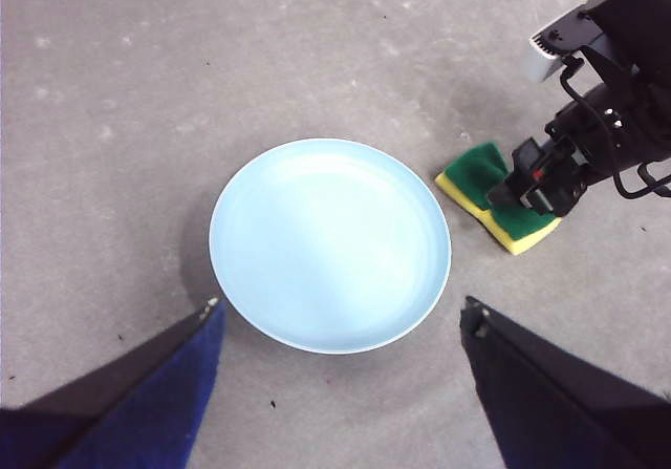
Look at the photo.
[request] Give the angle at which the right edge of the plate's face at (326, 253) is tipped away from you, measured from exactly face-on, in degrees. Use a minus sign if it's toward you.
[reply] 6
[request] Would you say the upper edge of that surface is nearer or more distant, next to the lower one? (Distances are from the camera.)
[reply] More distant
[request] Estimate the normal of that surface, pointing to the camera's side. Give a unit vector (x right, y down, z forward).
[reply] x=0.12, y=-0.46, z=-0.88
